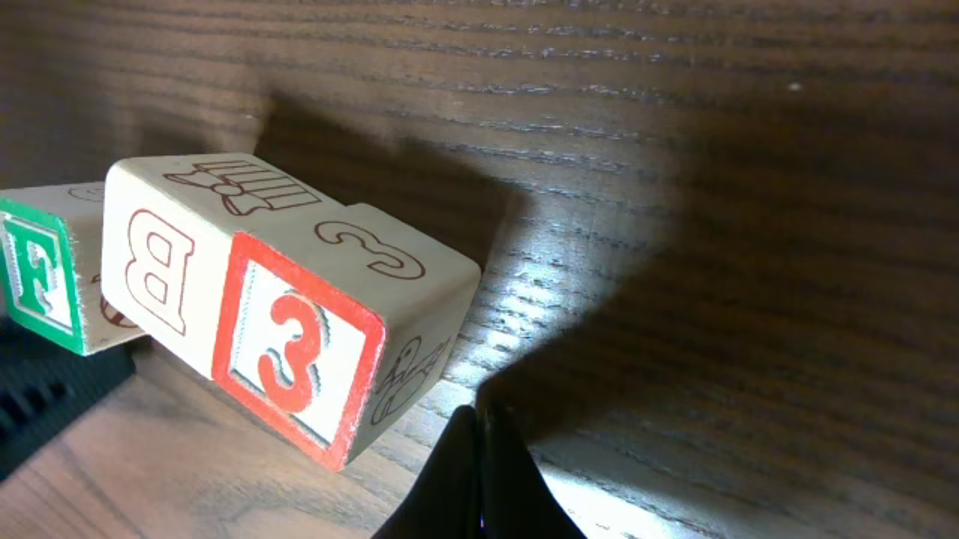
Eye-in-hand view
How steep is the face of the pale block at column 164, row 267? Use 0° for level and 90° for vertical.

5°

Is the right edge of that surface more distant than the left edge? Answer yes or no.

no

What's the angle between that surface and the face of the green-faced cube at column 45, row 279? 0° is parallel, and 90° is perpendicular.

8°

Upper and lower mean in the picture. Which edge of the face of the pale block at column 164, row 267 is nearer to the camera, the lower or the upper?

upper

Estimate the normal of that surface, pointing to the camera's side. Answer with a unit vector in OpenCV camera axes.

(-0.37, 0.19, -0.91)

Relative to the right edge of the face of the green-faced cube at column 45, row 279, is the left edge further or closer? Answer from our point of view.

further

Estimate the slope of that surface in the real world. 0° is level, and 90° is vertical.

5°

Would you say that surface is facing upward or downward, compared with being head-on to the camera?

down

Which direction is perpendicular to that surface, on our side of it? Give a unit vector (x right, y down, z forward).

(-0.35, 0.32, -0.88)

